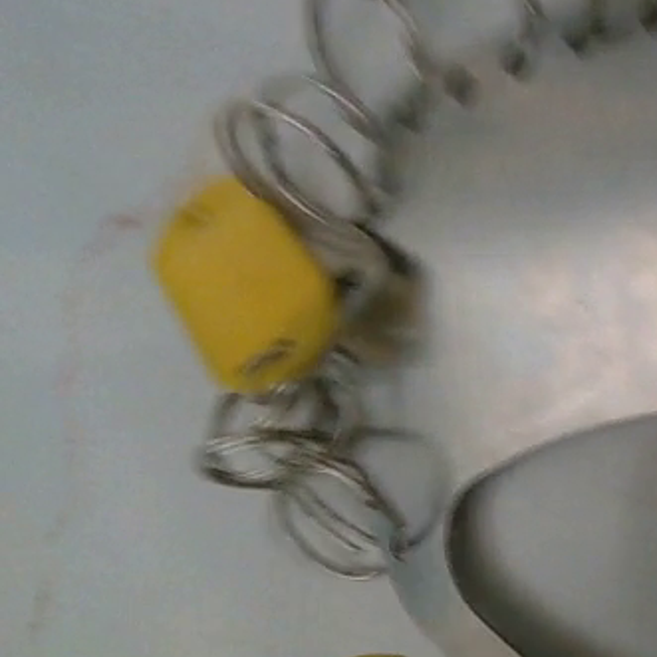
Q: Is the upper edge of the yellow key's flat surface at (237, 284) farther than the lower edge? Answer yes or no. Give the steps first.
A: Normal (right, down, forward): (-0.57, -0.12, -0.82)
Result: Yes.
